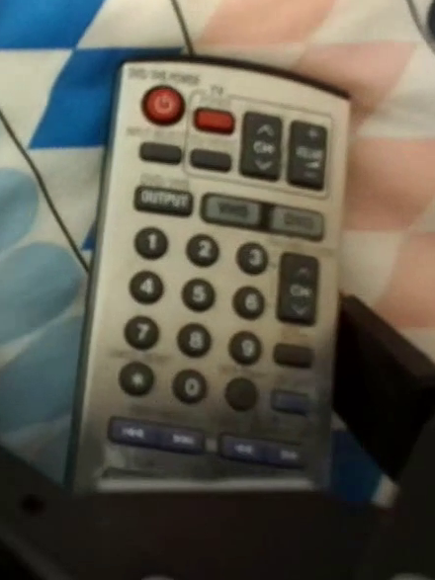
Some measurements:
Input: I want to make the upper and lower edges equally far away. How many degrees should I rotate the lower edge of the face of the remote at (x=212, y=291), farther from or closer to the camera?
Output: Turn it farther from the camera by 3°
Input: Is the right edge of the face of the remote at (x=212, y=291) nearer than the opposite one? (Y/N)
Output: N
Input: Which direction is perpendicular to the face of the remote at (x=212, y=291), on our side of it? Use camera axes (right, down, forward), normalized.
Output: [0.38, -0.05, -0.92]
